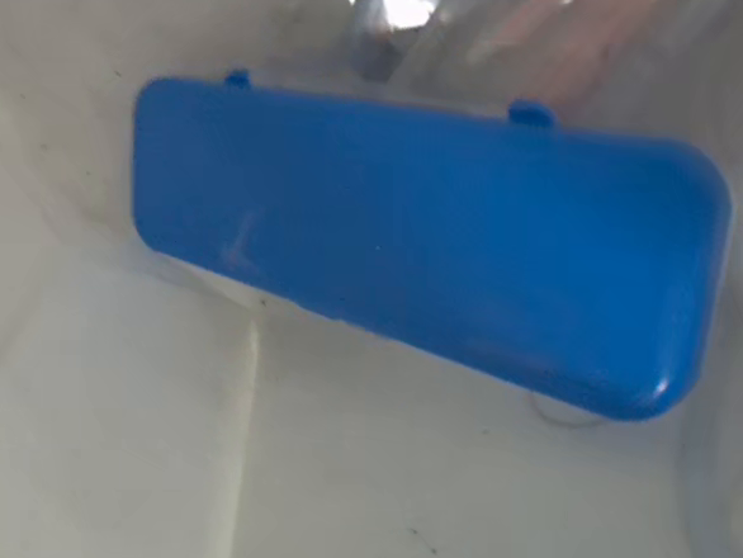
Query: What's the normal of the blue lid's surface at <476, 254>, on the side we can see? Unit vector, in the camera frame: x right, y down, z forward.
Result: (-0.58, 0.10, -0.81)
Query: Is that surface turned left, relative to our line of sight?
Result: Yep.
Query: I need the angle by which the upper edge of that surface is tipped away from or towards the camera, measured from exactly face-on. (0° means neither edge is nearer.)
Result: 5 deg towards.
